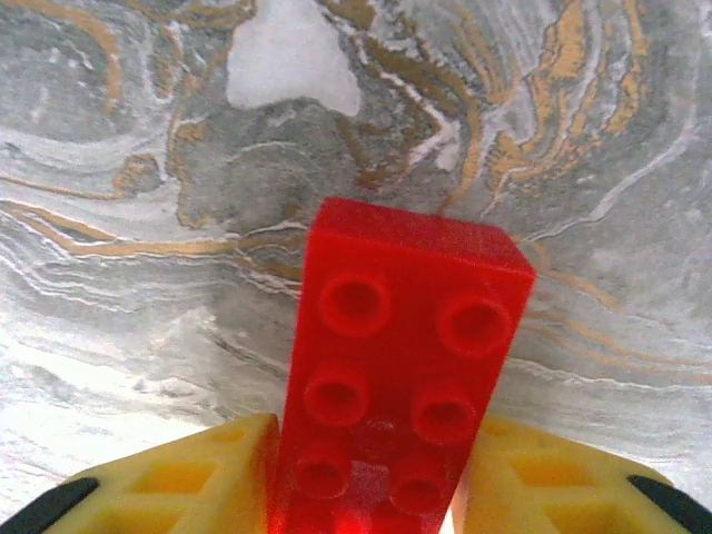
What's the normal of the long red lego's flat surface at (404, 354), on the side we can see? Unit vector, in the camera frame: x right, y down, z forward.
[-0.07, 0.39, -0.92]
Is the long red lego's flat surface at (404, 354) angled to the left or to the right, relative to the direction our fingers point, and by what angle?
4 deg to the left.
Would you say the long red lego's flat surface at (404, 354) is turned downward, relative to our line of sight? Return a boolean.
True
